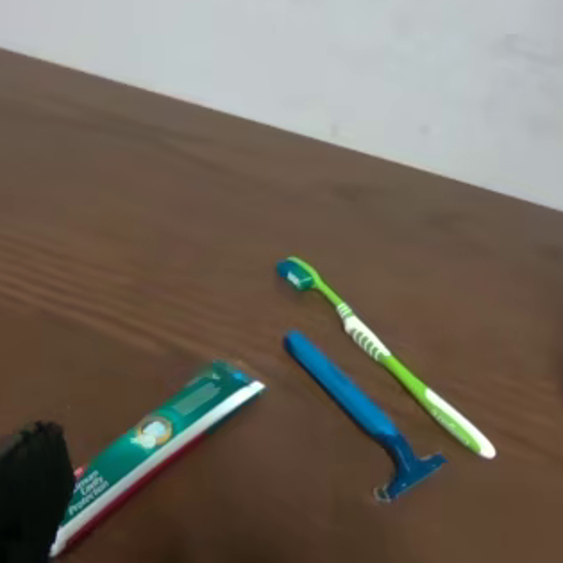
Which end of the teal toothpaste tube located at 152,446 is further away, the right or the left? right
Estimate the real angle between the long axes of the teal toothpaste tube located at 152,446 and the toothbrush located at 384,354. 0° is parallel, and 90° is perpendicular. 67 degrees
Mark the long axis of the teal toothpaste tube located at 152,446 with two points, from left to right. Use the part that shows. 42,543 and 246,364
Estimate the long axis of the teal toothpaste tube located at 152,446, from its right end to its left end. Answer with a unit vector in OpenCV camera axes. [-0.52, 0.39, -0.76]
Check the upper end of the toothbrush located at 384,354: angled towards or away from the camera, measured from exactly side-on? away
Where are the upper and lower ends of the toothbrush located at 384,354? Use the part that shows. 287,255 and 489,461
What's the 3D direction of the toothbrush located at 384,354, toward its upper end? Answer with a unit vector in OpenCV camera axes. [-0.55, -0.59, 0.60]
